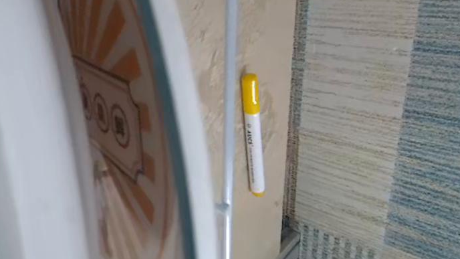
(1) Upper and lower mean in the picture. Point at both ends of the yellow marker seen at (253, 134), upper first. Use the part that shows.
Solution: (248, 73) and (257, 196)
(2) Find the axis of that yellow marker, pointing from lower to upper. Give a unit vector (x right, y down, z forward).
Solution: x=-0.08, y=-0.82, z=-0.57
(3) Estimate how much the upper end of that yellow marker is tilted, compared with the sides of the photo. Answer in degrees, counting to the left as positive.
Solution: 4
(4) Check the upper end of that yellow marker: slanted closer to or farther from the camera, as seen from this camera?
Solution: Closer
